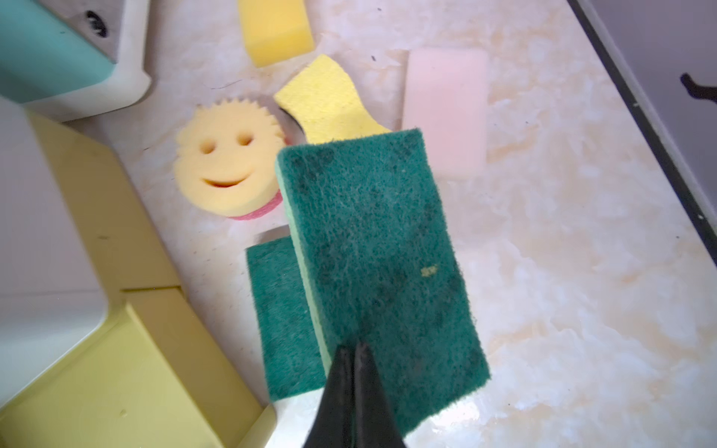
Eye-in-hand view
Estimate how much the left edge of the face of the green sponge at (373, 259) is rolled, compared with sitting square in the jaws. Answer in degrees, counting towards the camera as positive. 21
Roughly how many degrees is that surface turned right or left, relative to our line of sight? right by 26 degrees
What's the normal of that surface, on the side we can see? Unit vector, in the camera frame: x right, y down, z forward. [0.38, -0.20, -0.90]
